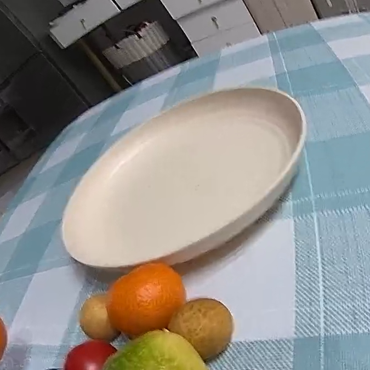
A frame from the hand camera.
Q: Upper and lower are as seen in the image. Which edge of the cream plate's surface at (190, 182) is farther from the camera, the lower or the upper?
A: Upper
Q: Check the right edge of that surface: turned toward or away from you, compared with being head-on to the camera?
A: Toward
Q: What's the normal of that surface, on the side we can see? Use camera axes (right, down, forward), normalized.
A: (-0.46, -0.71, -0.53)
